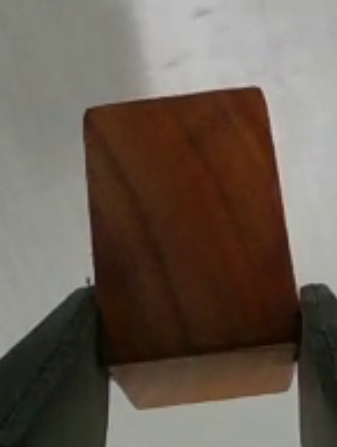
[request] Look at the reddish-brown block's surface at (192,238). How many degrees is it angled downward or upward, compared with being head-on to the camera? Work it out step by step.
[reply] Normal (right, down, forward): [-0.07, -0.25, -0.97]
Result: up by 14 degrees
